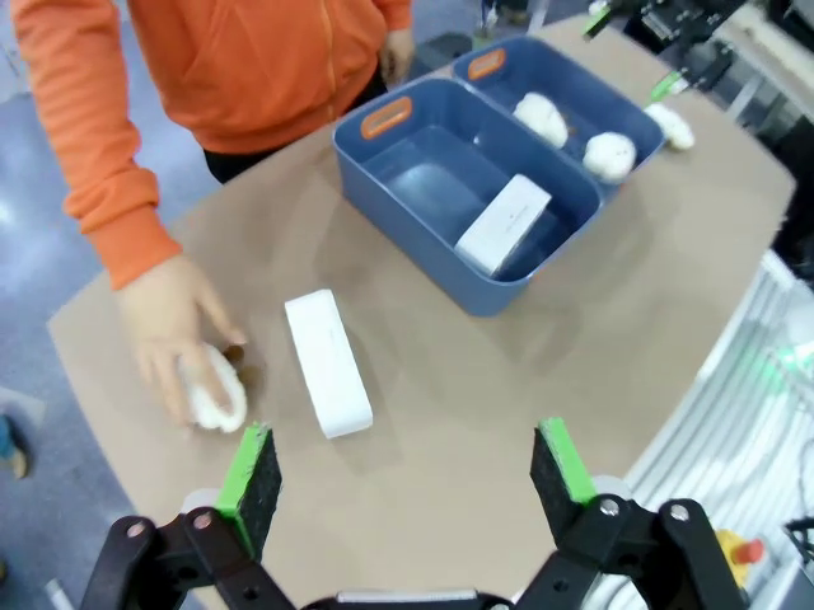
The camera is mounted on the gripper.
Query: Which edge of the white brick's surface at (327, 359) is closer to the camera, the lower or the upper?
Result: lower
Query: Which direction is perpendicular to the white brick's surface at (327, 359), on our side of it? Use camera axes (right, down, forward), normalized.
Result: (0.08, -0.41, -0.91)
